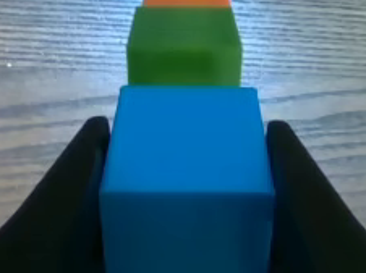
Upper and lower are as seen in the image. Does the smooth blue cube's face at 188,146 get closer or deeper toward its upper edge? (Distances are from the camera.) deeper
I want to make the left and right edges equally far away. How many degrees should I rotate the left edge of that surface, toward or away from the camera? turn it 1° away from the camera
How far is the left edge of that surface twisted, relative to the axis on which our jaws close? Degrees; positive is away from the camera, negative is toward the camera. 1
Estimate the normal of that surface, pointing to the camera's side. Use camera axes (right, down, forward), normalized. (0.00, -0.72, -0.69)
